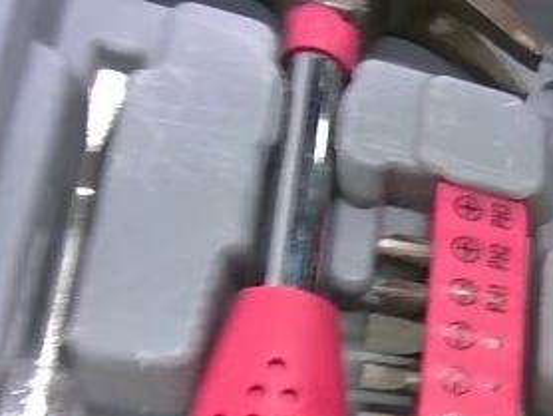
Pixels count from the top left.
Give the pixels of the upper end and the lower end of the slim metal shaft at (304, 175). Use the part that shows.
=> (318, 53) and (291, 288)
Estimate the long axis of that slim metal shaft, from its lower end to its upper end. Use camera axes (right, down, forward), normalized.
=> (0.15, -0.84, 0.53)
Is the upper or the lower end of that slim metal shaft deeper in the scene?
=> Upper
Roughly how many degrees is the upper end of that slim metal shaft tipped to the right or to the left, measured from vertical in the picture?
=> Right by 7°
